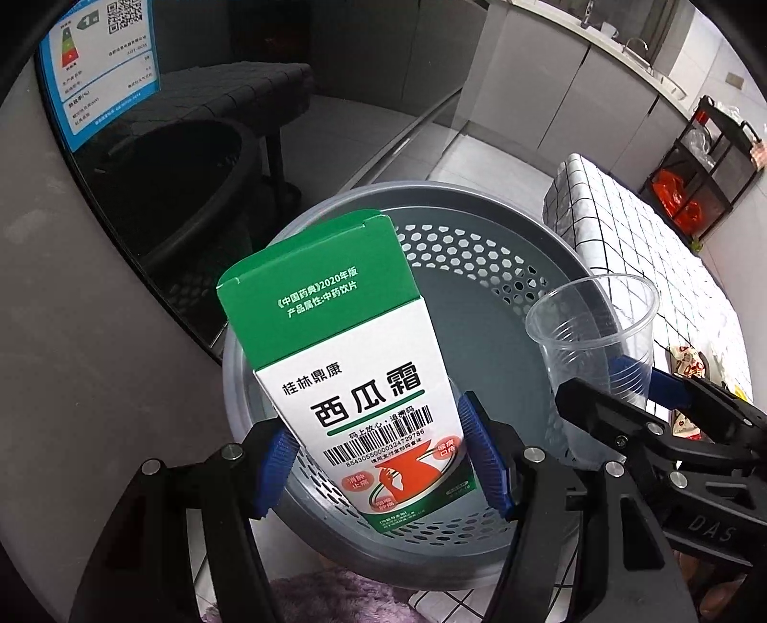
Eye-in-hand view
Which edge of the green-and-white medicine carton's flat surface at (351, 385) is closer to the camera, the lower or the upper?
the upper edge
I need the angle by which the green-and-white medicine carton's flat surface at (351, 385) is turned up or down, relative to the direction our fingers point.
up by 2 deg
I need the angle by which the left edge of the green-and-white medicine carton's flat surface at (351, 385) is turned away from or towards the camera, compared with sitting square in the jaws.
towards the camera by 15 deg
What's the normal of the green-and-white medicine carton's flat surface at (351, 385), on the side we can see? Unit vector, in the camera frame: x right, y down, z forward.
(0.28, 0.20, -0.94)
